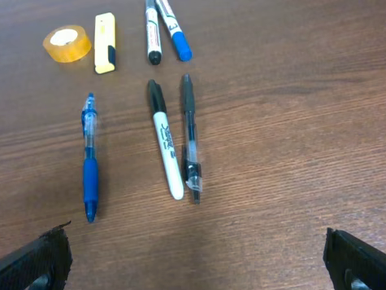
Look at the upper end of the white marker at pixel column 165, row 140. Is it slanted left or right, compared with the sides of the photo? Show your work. Ends: upper column 152, row 79; lower column 178, row 199
Result: Left
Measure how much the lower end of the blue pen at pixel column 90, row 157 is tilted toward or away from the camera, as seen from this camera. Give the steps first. Ends: lower column 91, row 222; upper column 89, row 93
Axis, upper to lower (right, down, forward): x=0.25, y=0.75, z=-0.61
Result: 41 degrees toward
